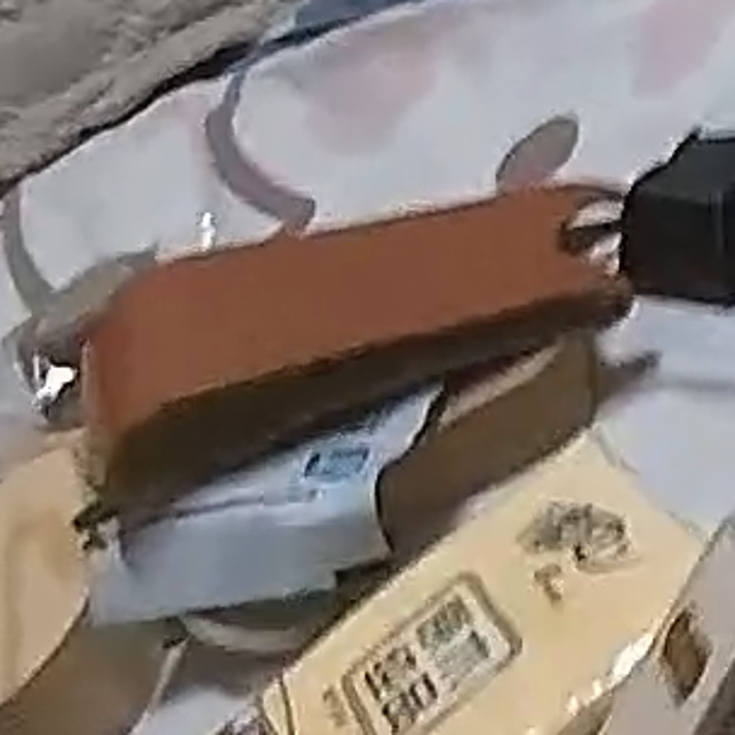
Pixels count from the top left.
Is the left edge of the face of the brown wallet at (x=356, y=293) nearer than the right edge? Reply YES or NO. NO
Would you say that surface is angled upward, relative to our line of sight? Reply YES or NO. YES
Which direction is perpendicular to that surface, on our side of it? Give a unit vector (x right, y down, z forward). x=-0.21, y=-0.81, z=-0.54
